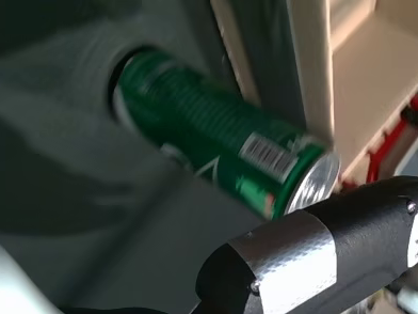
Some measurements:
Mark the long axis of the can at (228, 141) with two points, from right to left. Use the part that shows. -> (325, 201) and (115, 71)
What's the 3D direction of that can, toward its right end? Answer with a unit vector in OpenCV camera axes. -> x=0.73, y=0.45, z=-0.51
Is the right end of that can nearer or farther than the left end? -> nearer
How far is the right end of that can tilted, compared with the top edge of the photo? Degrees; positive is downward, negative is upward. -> 32
